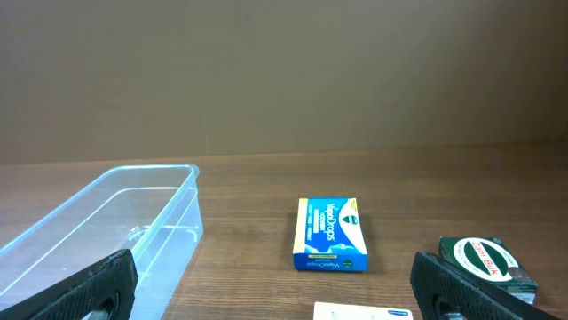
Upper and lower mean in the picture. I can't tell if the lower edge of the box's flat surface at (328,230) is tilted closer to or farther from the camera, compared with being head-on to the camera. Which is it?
Closer
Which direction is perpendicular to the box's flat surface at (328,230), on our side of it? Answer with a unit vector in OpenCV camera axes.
(-0.10, -0.90, -0.43)
